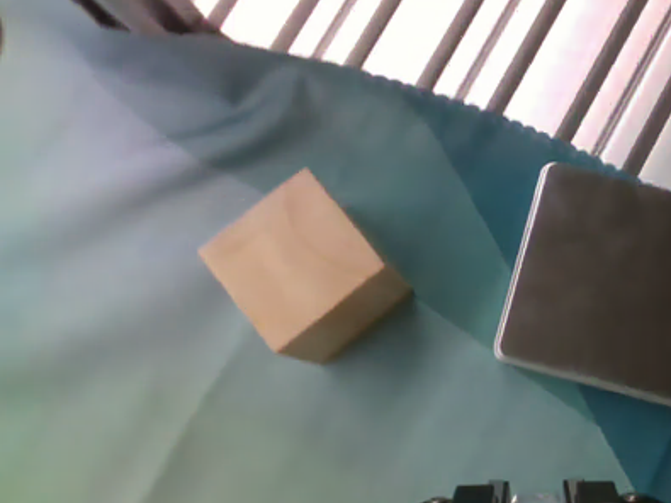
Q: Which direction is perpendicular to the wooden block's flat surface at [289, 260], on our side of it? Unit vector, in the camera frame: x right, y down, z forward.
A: [-0.28, -0.24, -0.93]
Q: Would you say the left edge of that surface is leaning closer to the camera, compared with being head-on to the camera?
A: No
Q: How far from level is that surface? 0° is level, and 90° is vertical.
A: 1 degree
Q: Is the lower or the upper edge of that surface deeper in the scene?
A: The upper edge
